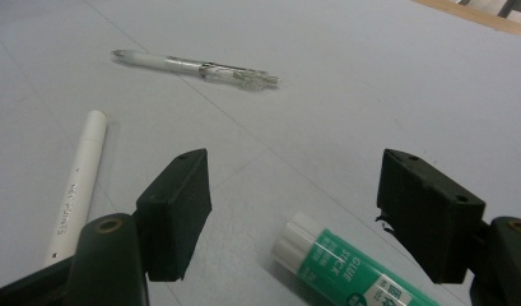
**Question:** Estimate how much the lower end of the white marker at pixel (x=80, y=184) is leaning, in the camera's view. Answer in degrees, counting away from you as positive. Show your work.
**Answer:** Ends: lower (x=59, y=265); upper (x=99, y=111)
Axis, upper to lower (right, down, forward): x=0.19, y=0.75, z=-0.63
Result: -36

